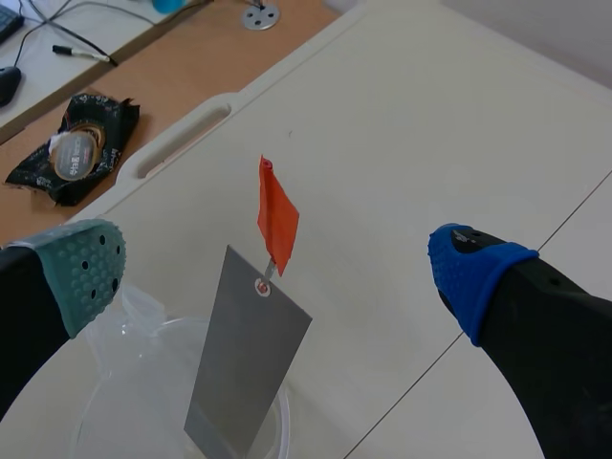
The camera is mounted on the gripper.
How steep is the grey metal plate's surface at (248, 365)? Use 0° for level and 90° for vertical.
51 deg
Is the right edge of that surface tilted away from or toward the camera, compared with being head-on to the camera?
Toward
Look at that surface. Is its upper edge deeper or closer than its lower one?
Closer
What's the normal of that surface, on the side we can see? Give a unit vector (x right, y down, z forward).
[-0.55, 0.34, -0.77]
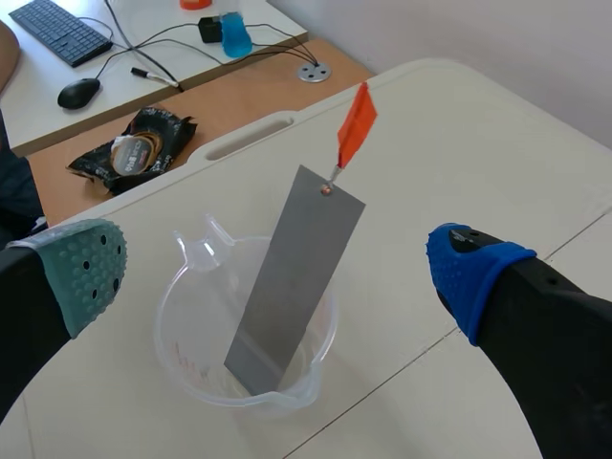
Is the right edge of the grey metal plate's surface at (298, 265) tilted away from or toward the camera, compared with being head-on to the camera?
Toward
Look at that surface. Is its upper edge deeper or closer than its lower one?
Closer
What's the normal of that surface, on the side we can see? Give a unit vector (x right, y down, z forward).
[-0.59, 0.13, -0.80]
